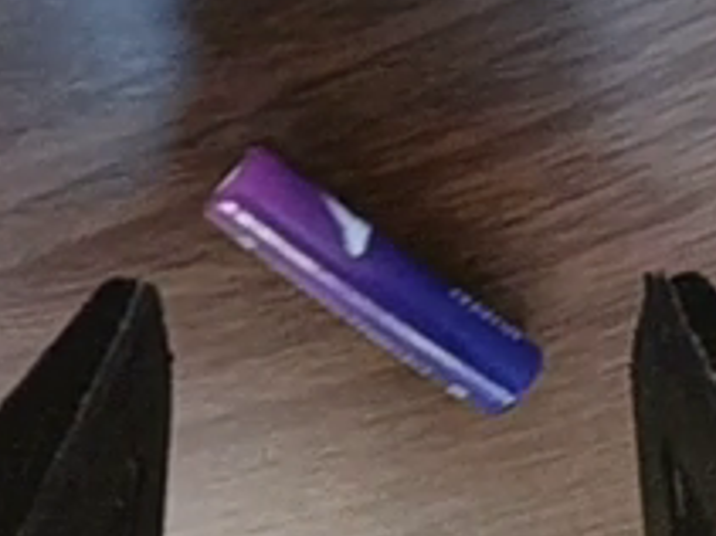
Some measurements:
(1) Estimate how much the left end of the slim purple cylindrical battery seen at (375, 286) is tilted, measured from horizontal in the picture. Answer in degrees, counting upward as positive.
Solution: 36
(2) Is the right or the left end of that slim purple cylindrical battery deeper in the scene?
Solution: right
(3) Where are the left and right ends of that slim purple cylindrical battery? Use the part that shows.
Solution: (227, 175) and (527, 391)
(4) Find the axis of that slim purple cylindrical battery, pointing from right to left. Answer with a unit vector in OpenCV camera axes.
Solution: (-0.77, -0.59, -0.24)
